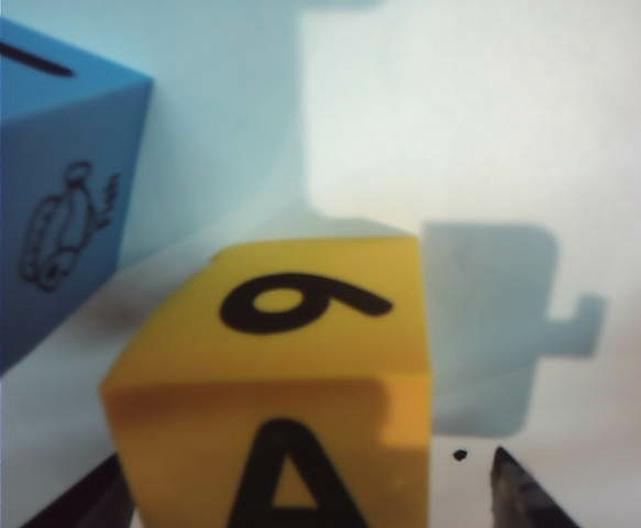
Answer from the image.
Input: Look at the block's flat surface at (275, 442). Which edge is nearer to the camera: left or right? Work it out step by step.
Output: Normal (right, down, forward): x=-0.13, y=0.42, z=-0.90
Result: The right edge.
